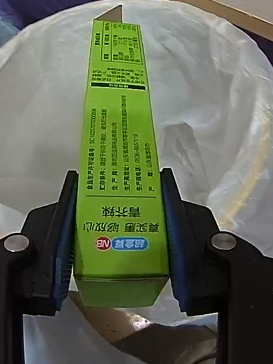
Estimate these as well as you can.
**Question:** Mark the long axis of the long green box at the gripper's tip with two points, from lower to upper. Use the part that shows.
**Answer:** x=120, y=307 and x=118, y=7

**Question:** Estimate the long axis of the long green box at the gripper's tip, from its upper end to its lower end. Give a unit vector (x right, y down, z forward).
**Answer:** x=0.04, y=0.87, z=-0.50

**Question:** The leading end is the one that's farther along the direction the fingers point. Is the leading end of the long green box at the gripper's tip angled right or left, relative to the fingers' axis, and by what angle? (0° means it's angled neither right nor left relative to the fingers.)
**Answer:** 0°

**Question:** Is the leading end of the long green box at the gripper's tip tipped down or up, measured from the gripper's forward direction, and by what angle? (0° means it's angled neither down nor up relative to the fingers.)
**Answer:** 31° up

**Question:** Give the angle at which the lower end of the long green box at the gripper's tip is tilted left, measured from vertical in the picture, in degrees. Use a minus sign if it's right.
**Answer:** 0

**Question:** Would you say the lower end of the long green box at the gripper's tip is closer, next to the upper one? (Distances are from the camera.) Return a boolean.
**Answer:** true

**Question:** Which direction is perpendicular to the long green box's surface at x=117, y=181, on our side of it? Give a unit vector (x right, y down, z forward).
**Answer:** x=0.05, y=-0.50, z=-0.86

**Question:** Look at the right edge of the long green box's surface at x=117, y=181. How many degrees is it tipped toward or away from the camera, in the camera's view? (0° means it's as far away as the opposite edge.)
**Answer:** 0°

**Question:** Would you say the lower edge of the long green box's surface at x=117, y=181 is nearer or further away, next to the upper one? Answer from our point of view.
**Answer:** nearer

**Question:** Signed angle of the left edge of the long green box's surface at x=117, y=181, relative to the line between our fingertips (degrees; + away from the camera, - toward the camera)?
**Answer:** 0

